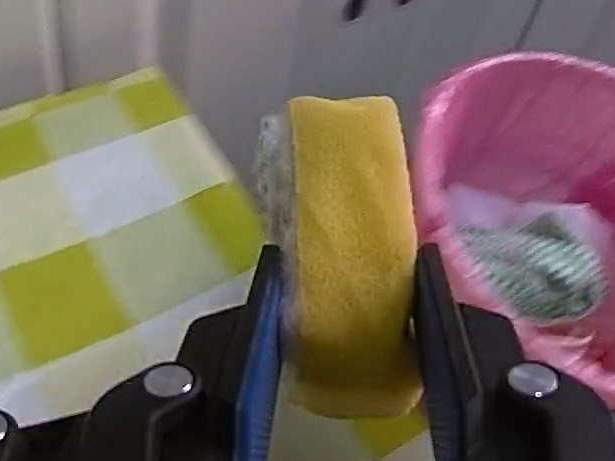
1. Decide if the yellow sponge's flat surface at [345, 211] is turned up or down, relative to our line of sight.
up
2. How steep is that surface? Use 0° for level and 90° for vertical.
16°
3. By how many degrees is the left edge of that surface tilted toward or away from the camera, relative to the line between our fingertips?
toward the camera by 3°
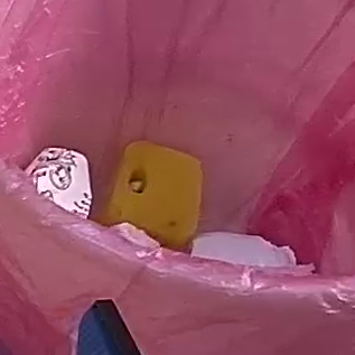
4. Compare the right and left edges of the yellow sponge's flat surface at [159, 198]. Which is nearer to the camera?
the left edge
